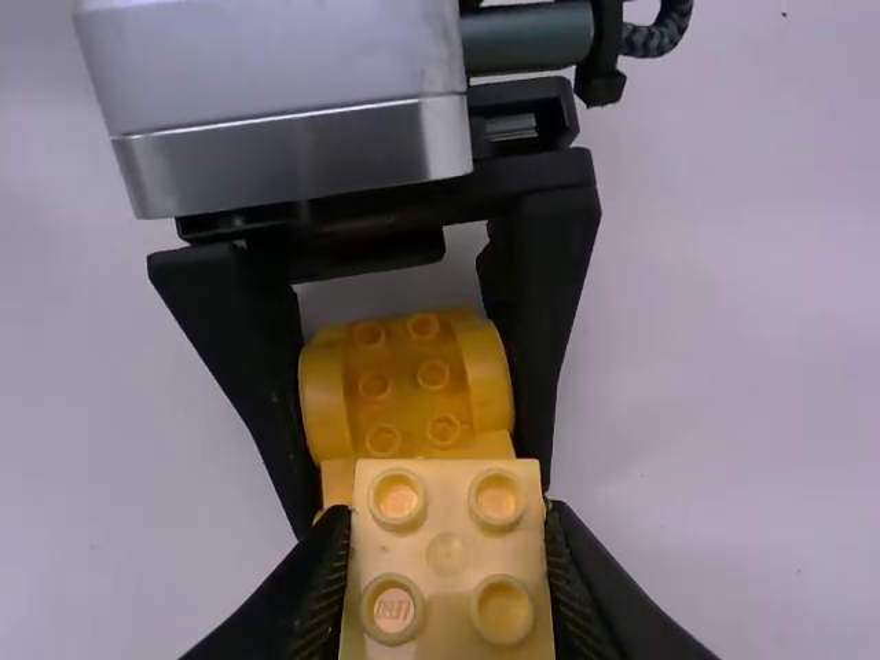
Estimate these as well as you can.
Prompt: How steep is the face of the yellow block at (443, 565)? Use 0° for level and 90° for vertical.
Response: 3°.

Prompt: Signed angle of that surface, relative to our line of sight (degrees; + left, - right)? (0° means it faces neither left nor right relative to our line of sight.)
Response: -1

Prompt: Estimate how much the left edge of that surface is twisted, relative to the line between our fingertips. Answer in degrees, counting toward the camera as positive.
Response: 2

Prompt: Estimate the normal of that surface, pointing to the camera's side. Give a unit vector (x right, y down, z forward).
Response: [0.01, -0.49, -0.87]

